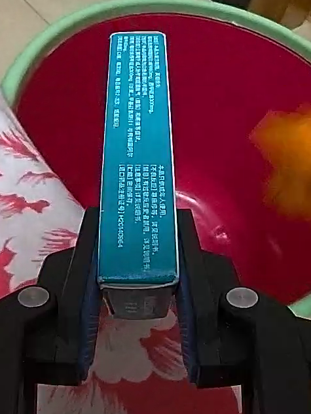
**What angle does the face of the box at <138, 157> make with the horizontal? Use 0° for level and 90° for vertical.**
11°.

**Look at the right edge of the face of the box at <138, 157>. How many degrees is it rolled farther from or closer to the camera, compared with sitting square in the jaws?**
2° closer.

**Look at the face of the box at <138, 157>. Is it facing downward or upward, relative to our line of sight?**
Up.

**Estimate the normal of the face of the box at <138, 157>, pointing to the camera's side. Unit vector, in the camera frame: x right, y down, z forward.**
(0.01, -0.41, -0.91)

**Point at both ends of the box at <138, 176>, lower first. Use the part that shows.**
<137, 320> and <139, 31>

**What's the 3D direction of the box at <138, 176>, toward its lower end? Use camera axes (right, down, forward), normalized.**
(0.02, 0.91, -0.41)

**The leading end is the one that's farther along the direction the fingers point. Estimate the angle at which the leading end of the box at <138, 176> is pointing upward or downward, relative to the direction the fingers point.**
37° up.

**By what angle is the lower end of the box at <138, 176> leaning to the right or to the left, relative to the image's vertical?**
0°.

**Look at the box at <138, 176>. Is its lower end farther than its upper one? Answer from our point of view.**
Nope.

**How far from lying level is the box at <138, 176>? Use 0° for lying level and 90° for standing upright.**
1°.

